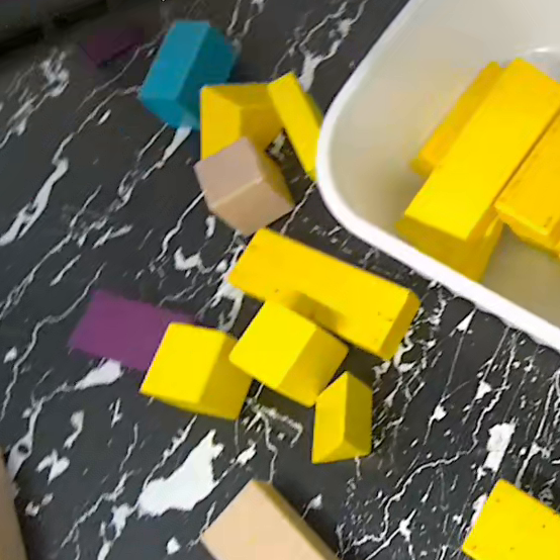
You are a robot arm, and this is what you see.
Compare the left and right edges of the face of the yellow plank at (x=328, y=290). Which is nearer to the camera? The right edge.
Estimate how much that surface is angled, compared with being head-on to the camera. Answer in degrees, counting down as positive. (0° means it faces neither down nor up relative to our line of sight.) -24
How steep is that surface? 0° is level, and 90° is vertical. 2 degrees.
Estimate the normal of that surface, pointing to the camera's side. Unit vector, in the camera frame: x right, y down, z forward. [-0.51, -0.38, -0.77]
